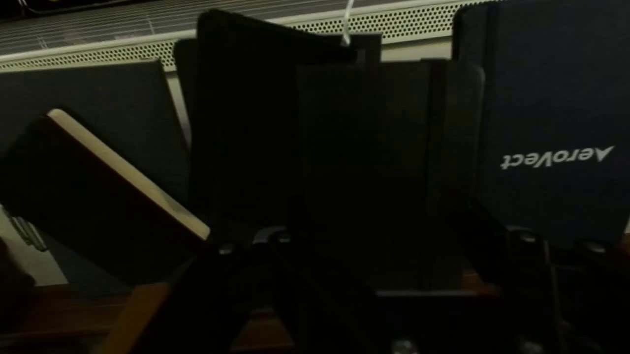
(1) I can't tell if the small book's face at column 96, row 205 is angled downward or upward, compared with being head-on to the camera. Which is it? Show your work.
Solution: Normal (right, down, forward): x=0.02, y=0.51, z=-0.86
Result: Down
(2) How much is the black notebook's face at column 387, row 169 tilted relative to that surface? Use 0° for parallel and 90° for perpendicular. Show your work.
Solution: Normal (right, down, forward): x=-0.06, y=0.38, z=-0.92
Other normal: x=0.02, y=0.51, z=-0.86
Result: 9°
